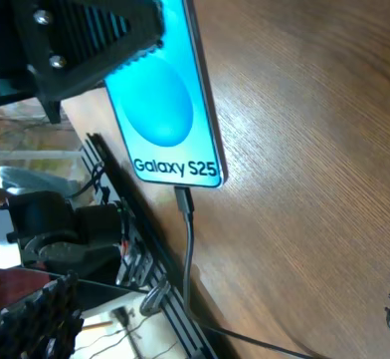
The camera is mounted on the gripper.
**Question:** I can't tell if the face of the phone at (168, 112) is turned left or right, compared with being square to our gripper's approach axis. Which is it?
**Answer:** left

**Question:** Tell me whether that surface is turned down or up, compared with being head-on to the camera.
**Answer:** down

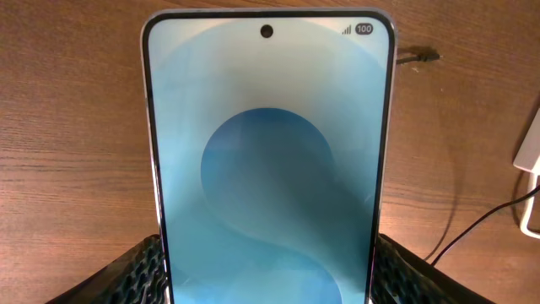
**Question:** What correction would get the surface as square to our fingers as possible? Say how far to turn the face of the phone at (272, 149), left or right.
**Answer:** turn it left by 2 deg

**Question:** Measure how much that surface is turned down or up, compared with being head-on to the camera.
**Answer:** down by 13 deg

